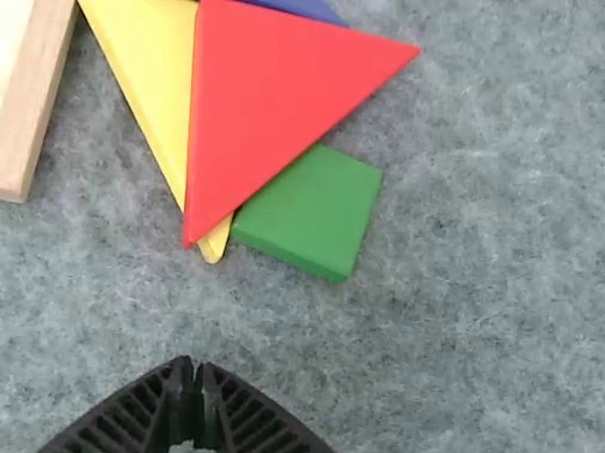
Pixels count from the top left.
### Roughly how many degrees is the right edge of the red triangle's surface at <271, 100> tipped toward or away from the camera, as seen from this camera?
away from the camera by 20 deg

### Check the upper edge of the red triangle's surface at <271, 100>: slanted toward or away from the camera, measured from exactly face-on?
away from the camera

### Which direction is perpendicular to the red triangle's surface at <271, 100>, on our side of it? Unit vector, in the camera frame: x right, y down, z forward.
[0.36, -0.24, -0.90]

